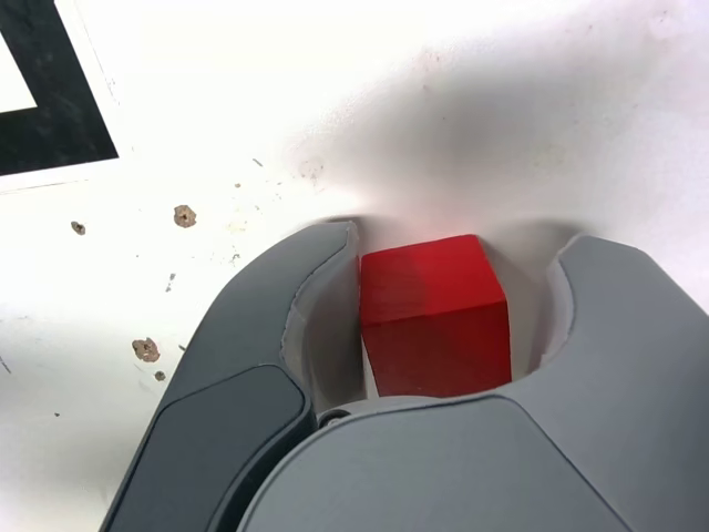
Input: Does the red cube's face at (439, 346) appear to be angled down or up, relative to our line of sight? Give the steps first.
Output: Normal (right, down, forward): [0.00, 0.43, -0.90]
Result: down
